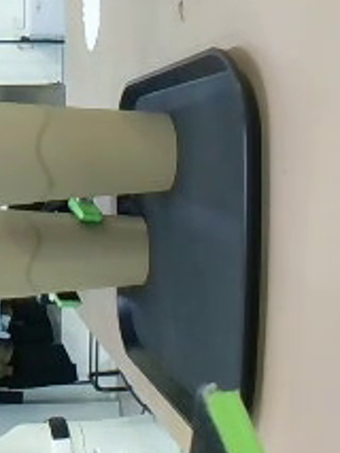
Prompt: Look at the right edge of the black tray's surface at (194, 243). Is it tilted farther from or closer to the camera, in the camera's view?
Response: closer

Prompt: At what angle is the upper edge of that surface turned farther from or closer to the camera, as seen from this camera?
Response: closer by 5 degrees

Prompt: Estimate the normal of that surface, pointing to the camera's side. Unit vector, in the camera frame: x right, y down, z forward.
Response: x=-0.96, y=0.02, z=-0.28

